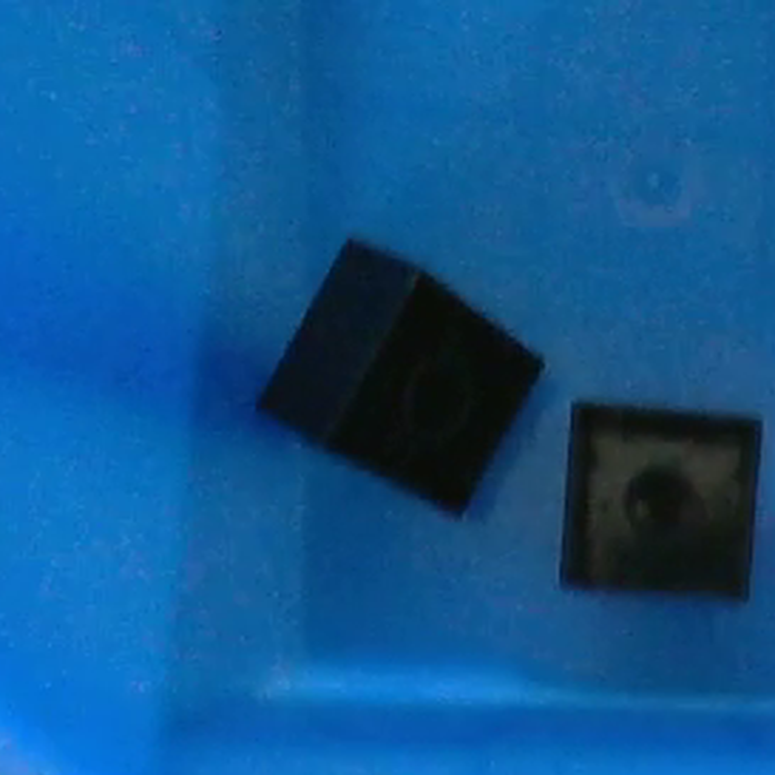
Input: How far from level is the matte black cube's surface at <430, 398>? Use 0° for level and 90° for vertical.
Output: 53 deg
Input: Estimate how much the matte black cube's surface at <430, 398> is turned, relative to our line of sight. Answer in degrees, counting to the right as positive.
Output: 36
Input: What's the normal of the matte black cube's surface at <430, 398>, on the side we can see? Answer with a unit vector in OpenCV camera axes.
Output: [0.54, 0.27, -0.80]
